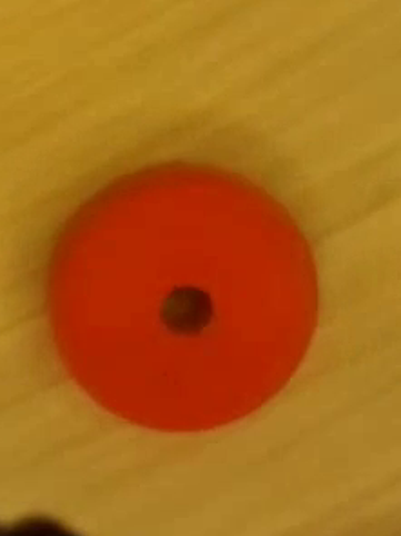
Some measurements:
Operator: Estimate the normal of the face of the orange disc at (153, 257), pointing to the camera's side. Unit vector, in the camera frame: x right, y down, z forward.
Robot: [0.11, 0.25, -0.96]
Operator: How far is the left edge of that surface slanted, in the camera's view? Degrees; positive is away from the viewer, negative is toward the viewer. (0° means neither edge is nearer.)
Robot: -5
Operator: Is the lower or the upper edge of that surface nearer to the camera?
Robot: the upper edge
